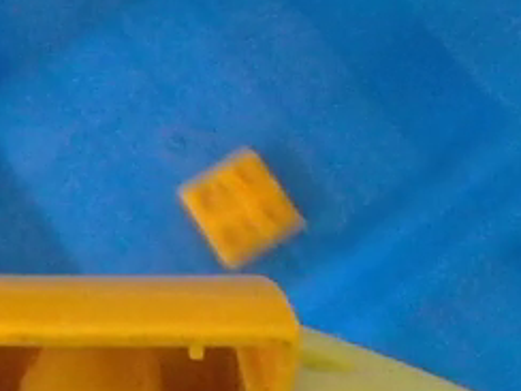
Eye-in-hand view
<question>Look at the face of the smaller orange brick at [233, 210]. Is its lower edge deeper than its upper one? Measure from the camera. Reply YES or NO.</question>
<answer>NO</answer>
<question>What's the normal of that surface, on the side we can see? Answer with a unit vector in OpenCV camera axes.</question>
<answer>x=0.11, y=-0.16, z=-0.98</answer>
